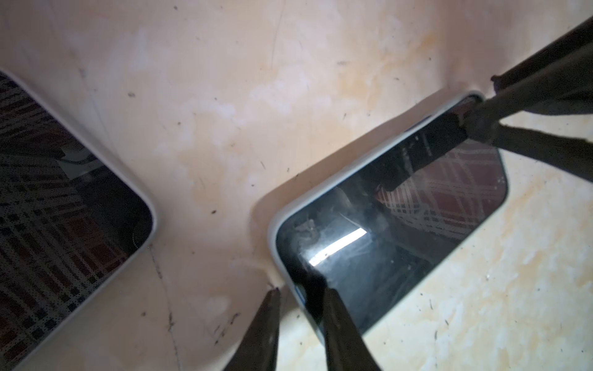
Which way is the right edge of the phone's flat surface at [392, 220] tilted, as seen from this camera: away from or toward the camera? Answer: Away.
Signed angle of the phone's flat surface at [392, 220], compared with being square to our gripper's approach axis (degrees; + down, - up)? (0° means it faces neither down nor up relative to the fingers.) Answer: -23
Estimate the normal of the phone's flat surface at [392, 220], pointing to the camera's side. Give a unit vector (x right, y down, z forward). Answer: x=0.30, y=0.06, z=-0.95
